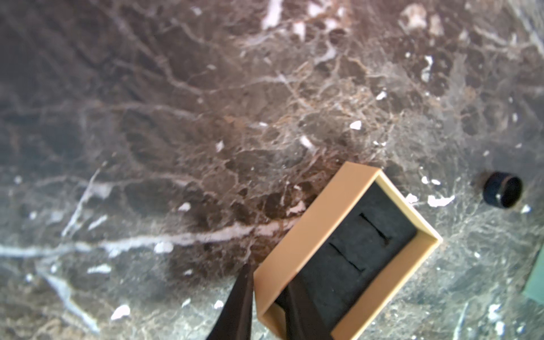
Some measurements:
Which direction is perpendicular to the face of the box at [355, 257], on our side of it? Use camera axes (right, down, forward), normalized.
[0.04, 0.16, -0.99]

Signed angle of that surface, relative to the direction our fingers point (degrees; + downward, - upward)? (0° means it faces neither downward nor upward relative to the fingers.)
-19

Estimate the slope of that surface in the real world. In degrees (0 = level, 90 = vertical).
12°.

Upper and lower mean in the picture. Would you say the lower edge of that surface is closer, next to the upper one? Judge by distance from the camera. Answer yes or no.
No.

